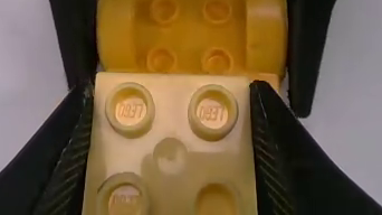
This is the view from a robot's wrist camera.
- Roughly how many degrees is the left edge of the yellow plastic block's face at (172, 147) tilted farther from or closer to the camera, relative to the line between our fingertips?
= farther from the camera by 5 deg
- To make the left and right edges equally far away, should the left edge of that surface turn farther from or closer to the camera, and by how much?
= turn it closer to the camera by 4 deg
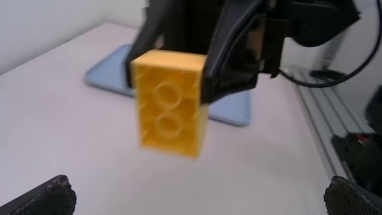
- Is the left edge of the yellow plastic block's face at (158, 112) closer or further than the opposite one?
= further
